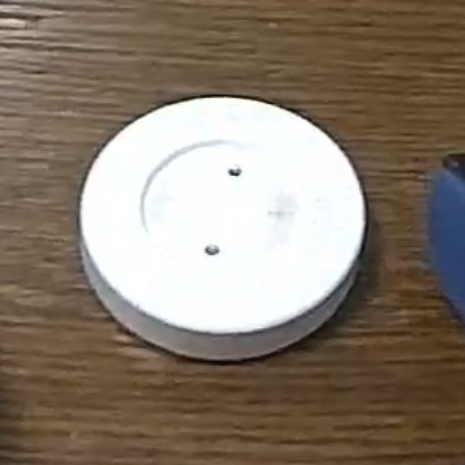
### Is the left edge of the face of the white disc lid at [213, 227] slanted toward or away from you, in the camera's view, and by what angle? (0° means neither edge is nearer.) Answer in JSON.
{"direction": "toward", "degrees": 2}

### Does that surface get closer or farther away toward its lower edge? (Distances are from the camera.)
Closer.

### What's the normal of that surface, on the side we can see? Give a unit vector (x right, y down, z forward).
[0.05, -0.52, -0.85]

